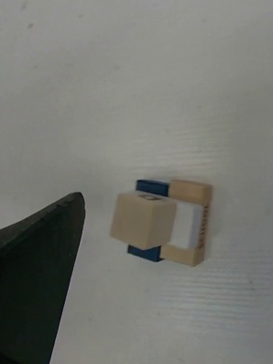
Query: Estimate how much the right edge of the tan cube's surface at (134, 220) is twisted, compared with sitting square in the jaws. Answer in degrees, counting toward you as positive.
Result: 28
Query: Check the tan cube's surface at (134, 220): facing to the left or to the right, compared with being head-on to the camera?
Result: Left.
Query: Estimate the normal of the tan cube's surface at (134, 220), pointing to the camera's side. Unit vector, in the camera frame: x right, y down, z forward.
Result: x=-0.61, y=-0.04, z=-0.79
